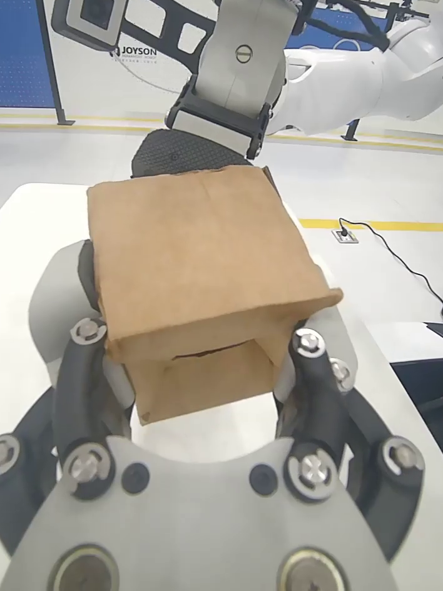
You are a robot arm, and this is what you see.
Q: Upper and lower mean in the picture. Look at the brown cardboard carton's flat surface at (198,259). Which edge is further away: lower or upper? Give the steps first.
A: Normal (right, down, forward): x=0.09, y=-0.49, z=-0.87
Result: The upper edge.
